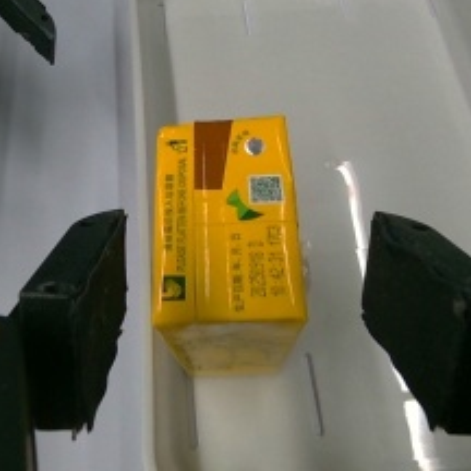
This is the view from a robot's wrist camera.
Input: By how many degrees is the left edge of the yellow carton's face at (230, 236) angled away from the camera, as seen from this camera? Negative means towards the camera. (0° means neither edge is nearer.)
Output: 0
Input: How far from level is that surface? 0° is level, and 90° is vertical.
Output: 1 degree.
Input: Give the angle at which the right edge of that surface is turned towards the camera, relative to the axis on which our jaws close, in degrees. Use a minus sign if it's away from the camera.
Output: 4
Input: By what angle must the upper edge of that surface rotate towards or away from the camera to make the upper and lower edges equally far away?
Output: Turn it 23 degrees towards the camera.
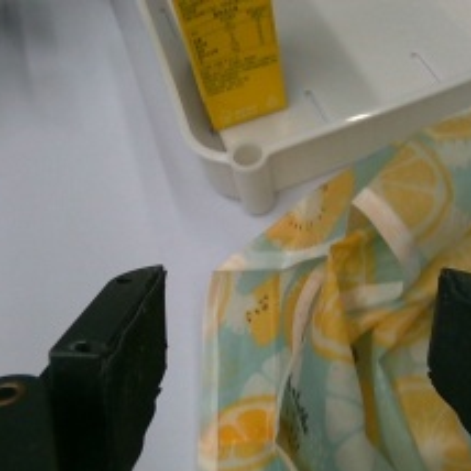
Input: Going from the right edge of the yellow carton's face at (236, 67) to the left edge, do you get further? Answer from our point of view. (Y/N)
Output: N
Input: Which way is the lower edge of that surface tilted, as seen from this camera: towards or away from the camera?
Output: Away.
